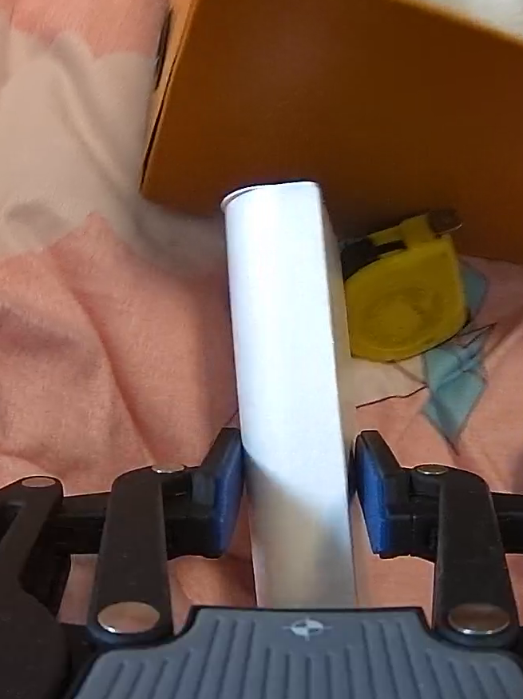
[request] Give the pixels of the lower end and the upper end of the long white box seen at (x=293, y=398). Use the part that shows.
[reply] (x=308, y=611) and (x=279, y=183)
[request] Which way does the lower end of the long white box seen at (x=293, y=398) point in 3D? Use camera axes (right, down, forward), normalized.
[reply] (0.06, 1.00, -0.03)
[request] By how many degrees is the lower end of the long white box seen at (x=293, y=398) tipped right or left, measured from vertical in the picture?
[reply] Right by 4°
